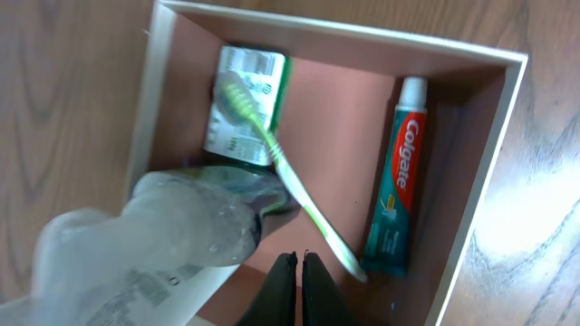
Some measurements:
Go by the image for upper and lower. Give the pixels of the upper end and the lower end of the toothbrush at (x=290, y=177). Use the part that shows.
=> (x=220, y=74) and (x=362, y=283)
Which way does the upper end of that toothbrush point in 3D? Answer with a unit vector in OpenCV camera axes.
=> (-0.56, -0.82, -0.09)
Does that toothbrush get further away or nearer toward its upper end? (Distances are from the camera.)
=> Nearer.
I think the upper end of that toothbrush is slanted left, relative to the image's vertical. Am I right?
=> Yes.
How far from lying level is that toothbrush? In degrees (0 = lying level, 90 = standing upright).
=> 11°.
